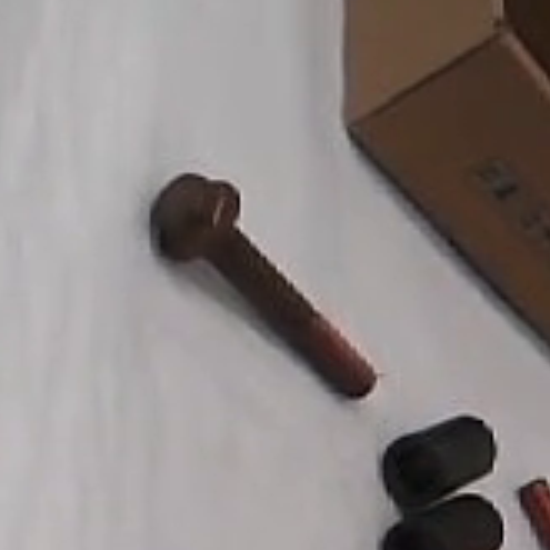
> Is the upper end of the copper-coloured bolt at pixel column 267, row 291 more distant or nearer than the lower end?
Nearer.
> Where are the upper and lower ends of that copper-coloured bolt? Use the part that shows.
column 165, row 187 and column 367, row 392
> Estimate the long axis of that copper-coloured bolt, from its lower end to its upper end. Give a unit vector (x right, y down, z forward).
x=-0.53, y=-0.54, z=-0.65
